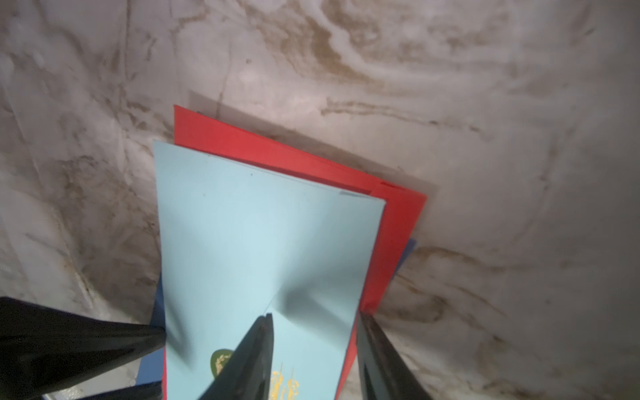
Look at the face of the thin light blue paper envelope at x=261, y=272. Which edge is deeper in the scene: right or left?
left
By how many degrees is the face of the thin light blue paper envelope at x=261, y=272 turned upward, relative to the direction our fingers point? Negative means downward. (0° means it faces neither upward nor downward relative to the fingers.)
14
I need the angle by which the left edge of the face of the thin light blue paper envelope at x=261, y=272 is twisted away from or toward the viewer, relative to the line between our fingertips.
18 degrees away
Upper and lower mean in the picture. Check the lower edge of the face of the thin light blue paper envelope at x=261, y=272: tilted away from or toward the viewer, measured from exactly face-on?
away
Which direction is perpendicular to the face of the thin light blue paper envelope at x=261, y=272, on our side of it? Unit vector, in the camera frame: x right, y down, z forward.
x=-0.30, y=0.21, z=-0.93
